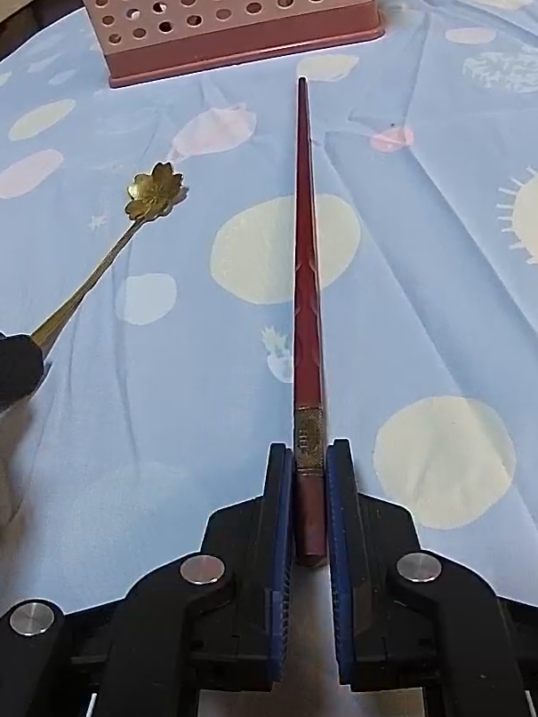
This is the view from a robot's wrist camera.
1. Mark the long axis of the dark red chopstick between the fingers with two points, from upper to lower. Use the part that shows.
(302, 77) and (313, 567)
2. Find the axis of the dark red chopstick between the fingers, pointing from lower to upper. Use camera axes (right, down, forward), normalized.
(0.03, -0.78, 0.63)
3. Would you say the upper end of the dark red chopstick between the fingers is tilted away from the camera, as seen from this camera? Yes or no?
Yes.
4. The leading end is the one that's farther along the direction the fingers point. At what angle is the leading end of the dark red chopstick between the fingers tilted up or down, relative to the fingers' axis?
33° up.
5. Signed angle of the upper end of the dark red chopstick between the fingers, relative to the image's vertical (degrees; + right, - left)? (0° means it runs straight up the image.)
-1
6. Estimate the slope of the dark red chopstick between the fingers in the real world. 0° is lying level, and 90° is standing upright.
1°.
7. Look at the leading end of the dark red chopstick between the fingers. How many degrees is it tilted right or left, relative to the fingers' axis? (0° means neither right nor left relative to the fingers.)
2° left.
